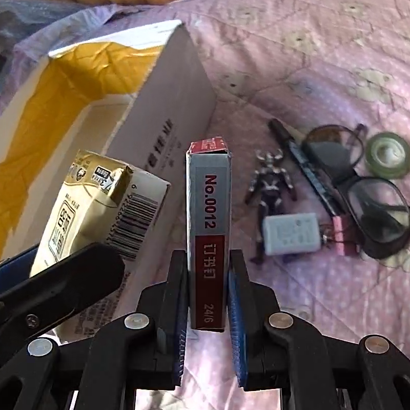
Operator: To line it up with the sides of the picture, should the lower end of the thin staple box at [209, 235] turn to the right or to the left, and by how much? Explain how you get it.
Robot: Ends: lower [209, 332]; upper [209, 137]
Result: 0°
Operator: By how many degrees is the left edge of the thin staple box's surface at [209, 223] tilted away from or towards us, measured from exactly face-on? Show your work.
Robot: Normal (right, down, forward): [0.05, 0.30, -0.95]
Result: 4° towards
